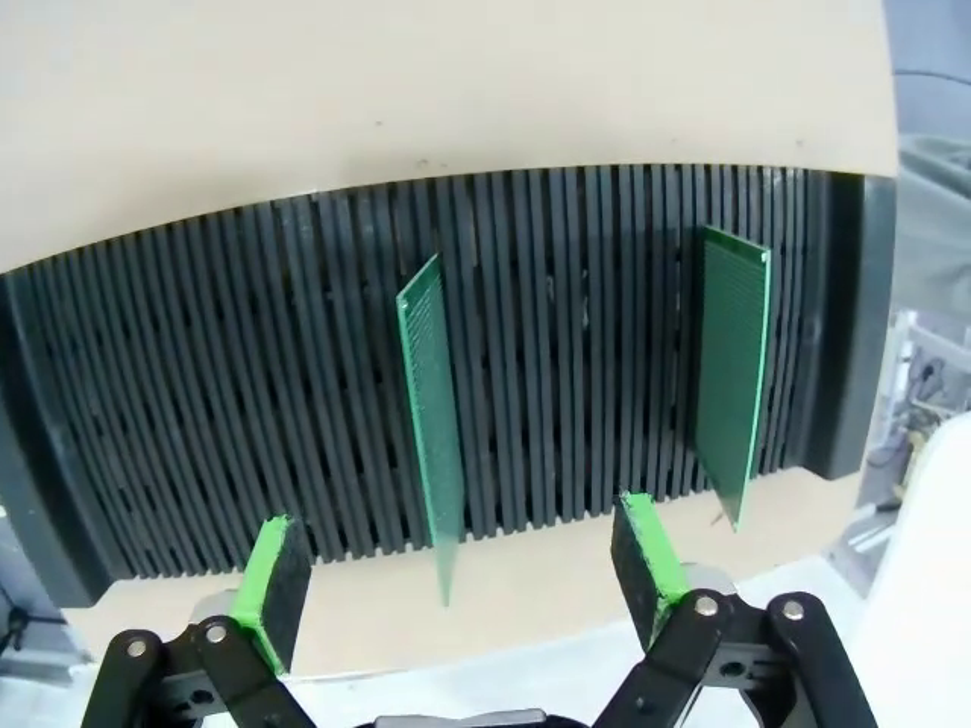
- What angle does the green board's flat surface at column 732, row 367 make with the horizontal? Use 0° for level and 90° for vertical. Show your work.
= Normal (right, down, forward): x=-1.00, y=0.06, z=0.07
Up: x=0.18, y=0.32, z=-0.93
Result: 77°
